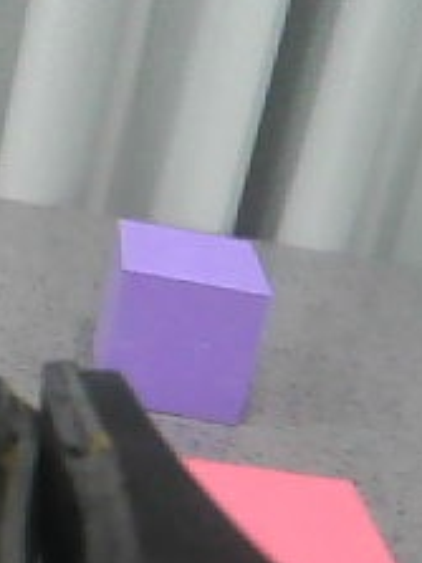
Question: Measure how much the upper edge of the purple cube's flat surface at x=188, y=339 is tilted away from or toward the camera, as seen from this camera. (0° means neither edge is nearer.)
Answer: Toward by 28°

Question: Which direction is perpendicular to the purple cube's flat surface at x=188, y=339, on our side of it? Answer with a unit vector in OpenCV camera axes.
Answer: x=0.09, y=0.43, z=-0.90

